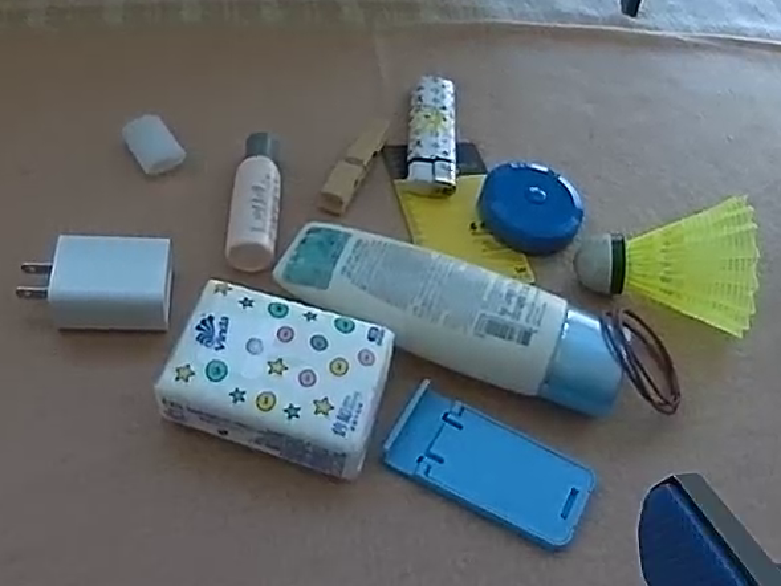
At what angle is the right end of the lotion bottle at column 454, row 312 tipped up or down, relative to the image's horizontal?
down by 23 degrees
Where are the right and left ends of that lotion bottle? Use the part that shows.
column 623, row 383 and column 286, row 240
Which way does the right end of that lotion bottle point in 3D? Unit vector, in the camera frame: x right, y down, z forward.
x=0.90, y=0.39, z=-0.18
